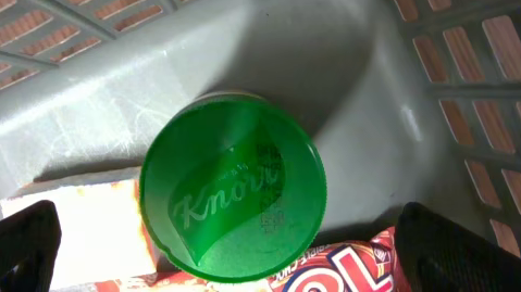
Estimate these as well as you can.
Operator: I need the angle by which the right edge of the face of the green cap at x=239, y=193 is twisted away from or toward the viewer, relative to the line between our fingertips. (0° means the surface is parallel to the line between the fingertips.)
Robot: 1 degree toward the viewer
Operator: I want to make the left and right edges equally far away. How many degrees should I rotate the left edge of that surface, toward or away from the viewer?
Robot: turn it 1 degree away from the viewer
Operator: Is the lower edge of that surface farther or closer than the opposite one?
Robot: farther
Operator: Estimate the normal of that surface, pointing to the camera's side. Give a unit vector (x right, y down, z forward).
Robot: [0.07, 0.19, -0.98]
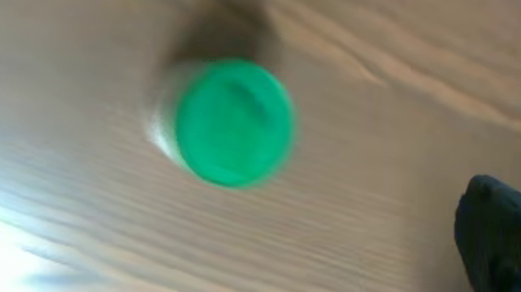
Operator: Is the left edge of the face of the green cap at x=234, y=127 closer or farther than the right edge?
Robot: closer
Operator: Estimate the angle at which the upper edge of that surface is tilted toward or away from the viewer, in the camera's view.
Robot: 4 degrees toward the viewer
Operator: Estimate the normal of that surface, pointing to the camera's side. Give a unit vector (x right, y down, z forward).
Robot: [0.39, 0.10, -0.92]
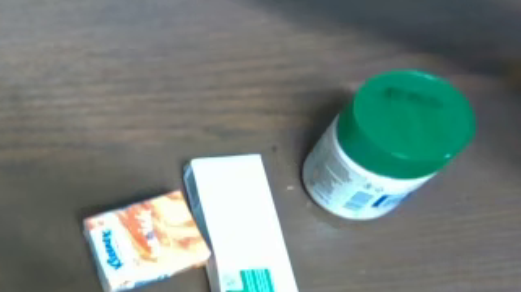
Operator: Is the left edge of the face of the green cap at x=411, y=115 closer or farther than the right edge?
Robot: closer
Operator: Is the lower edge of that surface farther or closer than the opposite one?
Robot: closer
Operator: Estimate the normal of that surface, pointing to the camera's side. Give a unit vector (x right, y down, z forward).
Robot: [0.22, -0.51, -0.83]
